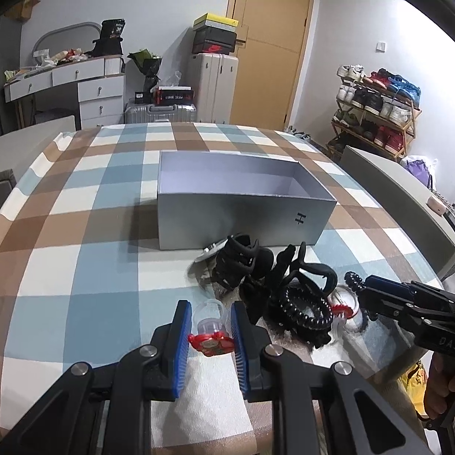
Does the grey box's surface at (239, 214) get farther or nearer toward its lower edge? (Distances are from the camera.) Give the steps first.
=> Normal (right, down, forward): [0.21, 0.63, -0.74]
Result: Farther
